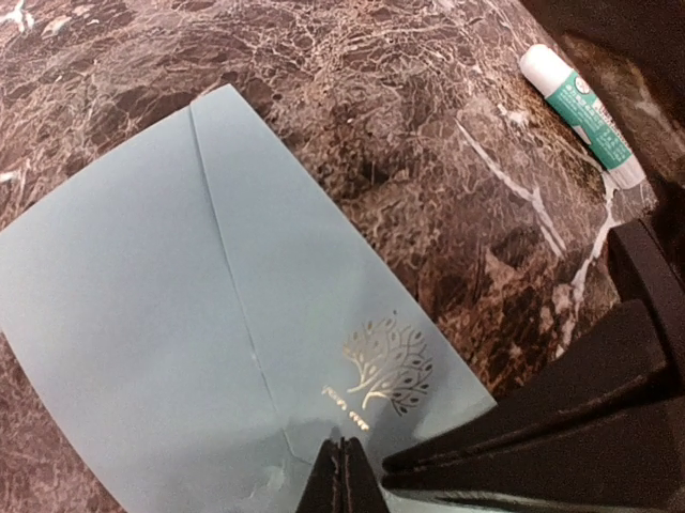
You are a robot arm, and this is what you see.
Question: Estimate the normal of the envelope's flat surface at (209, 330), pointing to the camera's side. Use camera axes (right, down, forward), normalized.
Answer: x=0.22, y=-0.26, z=-0.94

